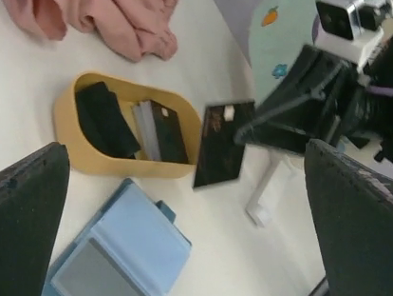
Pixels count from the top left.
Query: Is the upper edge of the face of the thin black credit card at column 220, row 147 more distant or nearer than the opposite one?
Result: nearer
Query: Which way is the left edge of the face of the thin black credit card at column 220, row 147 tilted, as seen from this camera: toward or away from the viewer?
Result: toward
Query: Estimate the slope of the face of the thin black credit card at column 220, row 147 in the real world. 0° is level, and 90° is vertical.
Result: 53 degrees
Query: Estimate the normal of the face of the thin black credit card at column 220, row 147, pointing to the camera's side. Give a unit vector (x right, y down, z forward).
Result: (0.42, 0.38, -0.82)
